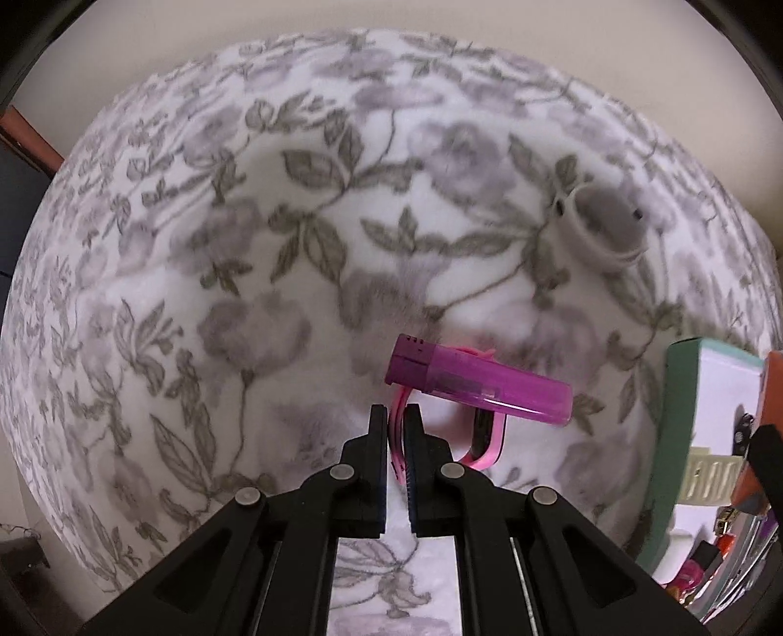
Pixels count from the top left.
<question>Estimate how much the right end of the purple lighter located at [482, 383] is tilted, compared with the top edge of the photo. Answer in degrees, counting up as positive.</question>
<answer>-16</answer>
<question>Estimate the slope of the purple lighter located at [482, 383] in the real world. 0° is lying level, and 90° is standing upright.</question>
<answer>3°</answer>
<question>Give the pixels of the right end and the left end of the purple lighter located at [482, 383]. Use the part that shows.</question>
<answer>[573, 408] and [391, 355]</answer>
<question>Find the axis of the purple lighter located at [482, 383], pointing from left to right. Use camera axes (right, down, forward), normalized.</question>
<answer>(0.96, 0.29, -0.04)</answer>
